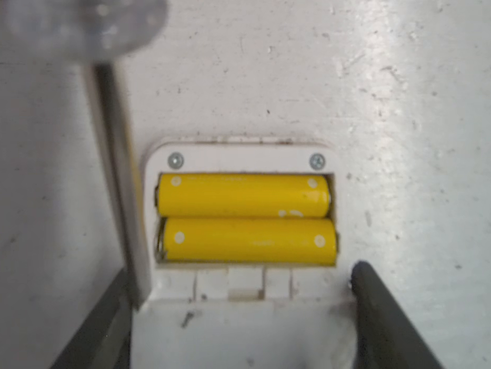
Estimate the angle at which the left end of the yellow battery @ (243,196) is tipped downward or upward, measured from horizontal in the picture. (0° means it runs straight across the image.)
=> 0°
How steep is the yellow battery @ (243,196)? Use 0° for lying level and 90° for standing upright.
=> 0°
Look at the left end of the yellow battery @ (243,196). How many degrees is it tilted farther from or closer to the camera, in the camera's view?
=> 5° closer
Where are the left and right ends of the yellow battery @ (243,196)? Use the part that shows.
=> (157,196) and (330,196)
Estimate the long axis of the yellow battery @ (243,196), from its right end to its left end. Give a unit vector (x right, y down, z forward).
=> (-1.00, 0.01, -0.09)
